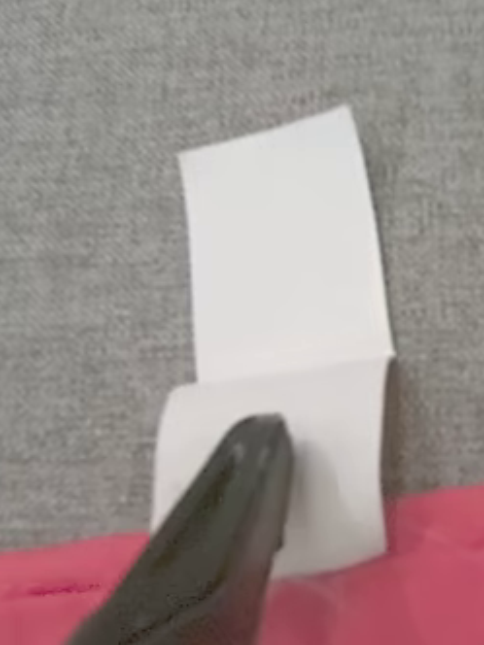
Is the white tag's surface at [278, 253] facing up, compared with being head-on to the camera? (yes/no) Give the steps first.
Normal (right, down, forward): x=-0.40, y=-0.37, z=-0.84
Result: Yes
